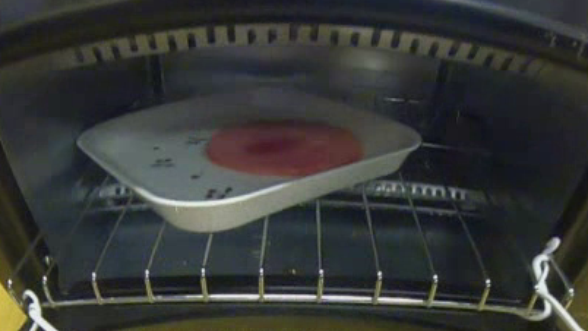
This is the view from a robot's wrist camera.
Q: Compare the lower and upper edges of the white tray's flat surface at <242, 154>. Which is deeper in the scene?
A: the upper edge
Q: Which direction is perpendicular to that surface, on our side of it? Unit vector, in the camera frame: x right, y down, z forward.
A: (0.05, -0.88, -0.47)
